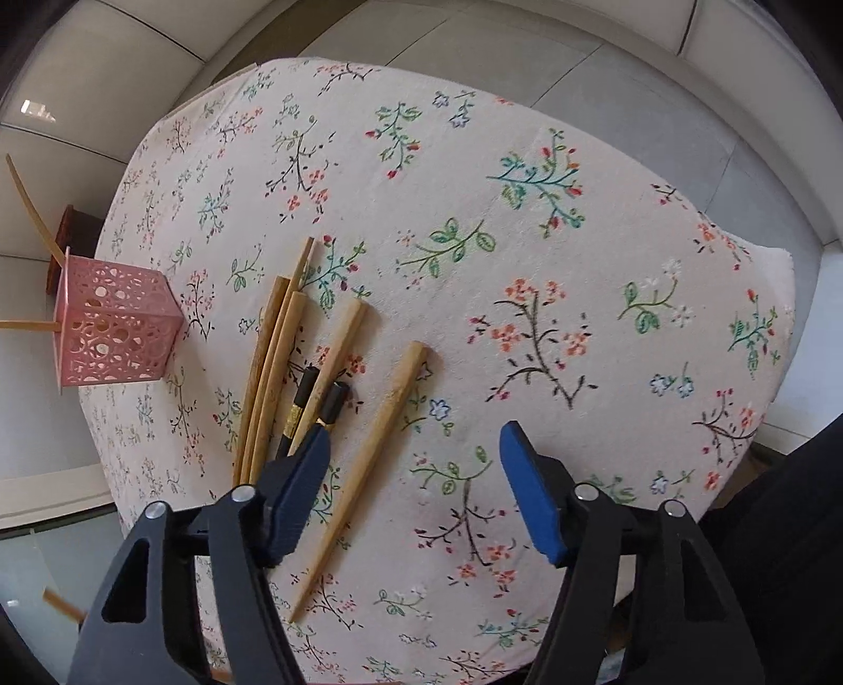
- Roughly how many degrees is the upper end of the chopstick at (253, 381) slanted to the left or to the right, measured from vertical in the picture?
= right by 13 degrees
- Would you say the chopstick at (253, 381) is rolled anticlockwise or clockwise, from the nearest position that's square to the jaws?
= clockwise
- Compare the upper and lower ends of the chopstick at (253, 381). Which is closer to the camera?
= upper
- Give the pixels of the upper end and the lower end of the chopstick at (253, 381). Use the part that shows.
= (282, 277) and (235, 487)
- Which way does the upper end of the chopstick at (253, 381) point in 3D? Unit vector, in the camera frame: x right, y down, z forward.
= (0.34, -0.94, -0.08)
